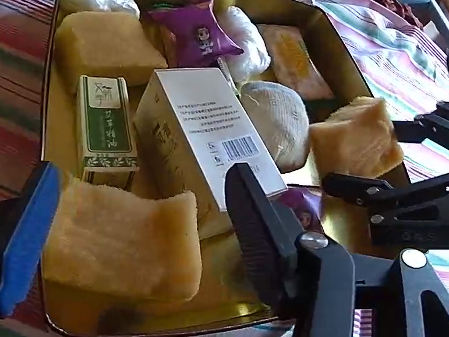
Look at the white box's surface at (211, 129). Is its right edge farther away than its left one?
Yes
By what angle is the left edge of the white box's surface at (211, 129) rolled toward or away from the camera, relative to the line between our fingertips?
Toward by 15 deg
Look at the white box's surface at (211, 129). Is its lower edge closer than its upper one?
Yes
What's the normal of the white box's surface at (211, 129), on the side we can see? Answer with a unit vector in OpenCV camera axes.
[0.44, -0.48, -0.76]
